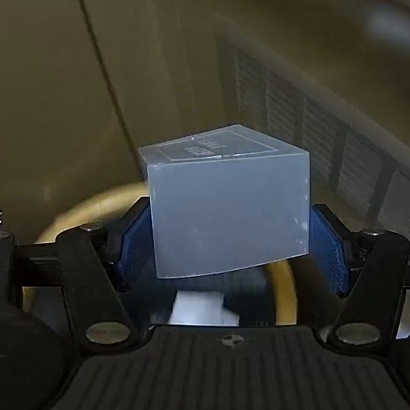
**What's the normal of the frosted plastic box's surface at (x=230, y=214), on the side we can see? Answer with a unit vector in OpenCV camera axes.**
x=0.05, y=0.26, z=-0.96

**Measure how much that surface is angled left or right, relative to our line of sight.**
7 degrees right

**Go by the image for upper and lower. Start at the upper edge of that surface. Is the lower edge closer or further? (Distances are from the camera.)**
Further

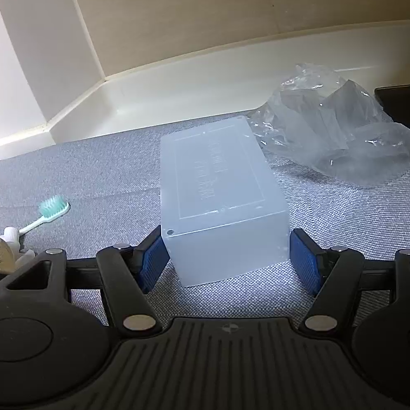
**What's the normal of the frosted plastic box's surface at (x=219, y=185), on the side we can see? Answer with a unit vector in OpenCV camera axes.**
x=-0.22, y=-0.71, z=-0.67

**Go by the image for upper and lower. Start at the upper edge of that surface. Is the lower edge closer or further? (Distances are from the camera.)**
Closer

